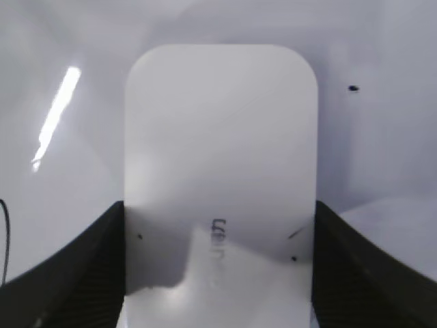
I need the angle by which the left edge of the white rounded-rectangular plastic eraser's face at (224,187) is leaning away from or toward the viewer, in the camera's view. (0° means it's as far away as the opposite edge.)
Away from the viewer by 1 degree.

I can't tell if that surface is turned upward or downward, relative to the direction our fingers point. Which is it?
Upward.

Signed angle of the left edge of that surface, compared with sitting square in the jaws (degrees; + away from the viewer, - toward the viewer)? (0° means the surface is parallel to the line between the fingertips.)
3

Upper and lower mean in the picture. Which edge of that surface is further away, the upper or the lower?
The lower edge.

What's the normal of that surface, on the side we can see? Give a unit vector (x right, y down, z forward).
x=-0.03, y=0.10, z=-0.99

